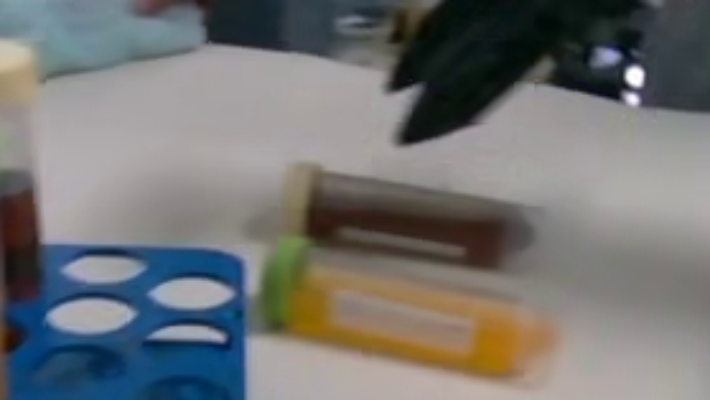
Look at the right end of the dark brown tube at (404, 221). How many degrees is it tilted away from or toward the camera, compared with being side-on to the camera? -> toward by 6 degrees
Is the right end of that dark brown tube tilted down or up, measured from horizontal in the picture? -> down
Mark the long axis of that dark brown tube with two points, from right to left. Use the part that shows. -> (529, 244) and (283, 199)
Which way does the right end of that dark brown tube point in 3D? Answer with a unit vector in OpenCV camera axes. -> [0.97, 0.19, -0.16]
